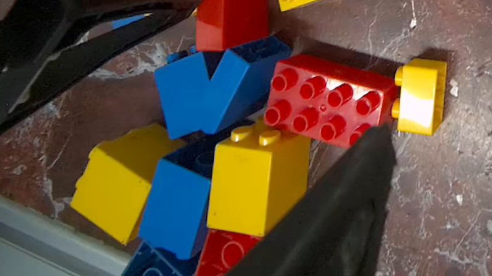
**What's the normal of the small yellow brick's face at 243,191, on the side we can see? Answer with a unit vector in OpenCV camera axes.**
x=-0.62, y=0.30, z=-0.73

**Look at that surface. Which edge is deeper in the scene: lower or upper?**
lower

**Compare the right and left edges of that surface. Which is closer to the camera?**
right

